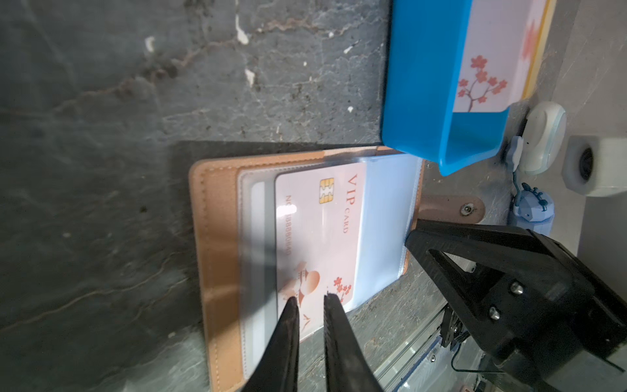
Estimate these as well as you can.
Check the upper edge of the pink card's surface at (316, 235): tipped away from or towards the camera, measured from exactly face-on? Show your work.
Normal (right, down, forward): (0.61, 0.27, -0.75)
Result: Towards.

